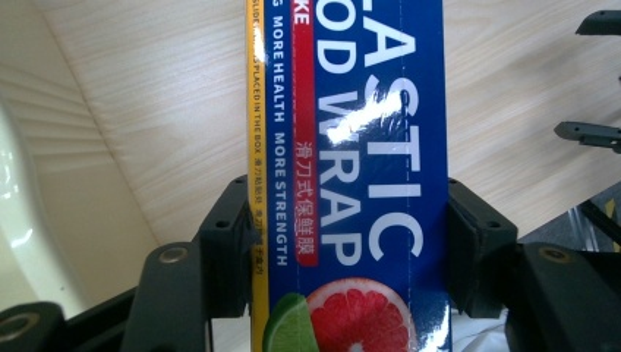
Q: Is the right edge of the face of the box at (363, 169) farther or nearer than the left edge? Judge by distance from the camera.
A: farther
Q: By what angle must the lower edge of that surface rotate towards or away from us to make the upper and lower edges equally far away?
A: turn it 5° away from us
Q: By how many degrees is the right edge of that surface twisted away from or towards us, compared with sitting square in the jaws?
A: 5° away
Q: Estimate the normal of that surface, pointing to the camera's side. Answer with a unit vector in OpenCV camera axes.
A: x=0.08, y=-0.06, z=-0.99
